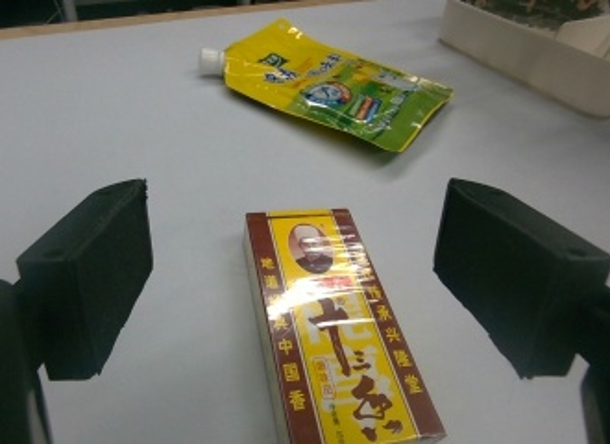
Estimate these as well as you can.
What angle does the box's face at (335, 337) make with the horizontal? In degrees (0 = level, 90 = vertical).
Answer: 0 deg
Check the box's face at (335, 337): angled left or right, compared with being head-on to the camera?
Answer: Right
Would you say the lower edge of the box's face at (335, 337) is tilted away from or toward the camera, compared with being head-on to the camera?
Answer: Toward
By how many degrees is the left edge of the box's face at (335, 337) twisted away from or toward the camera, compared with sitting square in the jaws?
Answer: 7 deg toward
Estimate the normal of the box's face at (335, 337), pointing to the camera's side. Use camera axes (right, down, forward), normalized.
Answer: x=0.18, y=-0.69, z=-0.70
